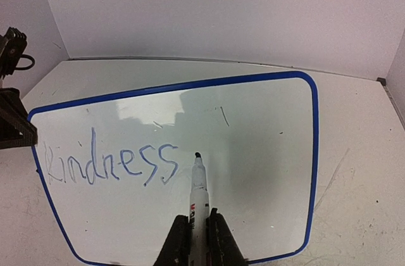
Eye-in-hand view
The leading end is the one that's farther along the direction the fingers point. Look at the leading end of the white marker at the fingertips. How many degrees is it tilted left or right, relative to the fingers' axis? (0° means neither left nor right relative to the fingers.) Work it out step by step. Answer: Ends: upper (200, 152); lower (198, 265)
Axis, lower to upper (right, down, forward): [-0.01, -0.36, 0.93]
Fingers: [-0.02, -0.52, 0.85]
Result: right by 1 degree
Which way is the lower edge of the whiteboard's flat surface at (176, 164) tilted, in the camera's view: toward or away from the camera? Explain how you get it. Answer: Normal (right, down, forward): [0.01, 0.25, -0.97]
Result: away from the camera
